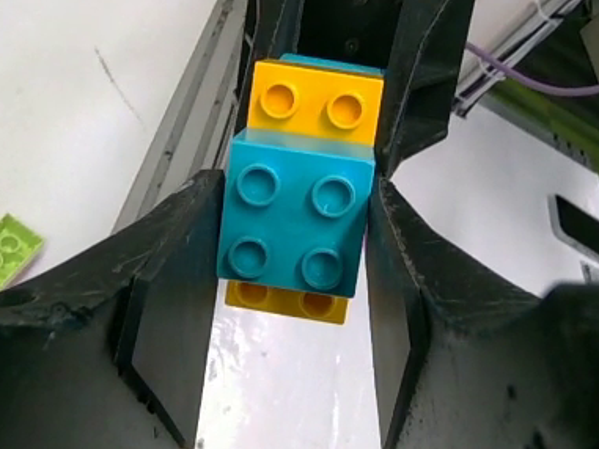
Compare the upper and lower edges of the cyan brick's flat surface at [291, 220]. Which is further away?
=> Lower.
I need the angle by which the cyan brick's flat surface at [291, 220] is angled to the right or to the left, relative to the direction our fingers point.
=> Left by 1°.
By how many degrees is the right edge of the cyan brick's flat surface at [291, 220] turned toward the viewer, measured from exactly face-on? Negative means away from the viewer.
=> 4
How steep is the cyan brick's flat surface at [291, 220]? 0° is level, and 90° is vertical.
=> 59°.
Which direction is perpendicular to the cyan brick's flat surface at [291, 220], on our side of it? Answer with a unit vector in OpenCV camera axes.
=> x=-0.05, y=0.32, z=-0.95
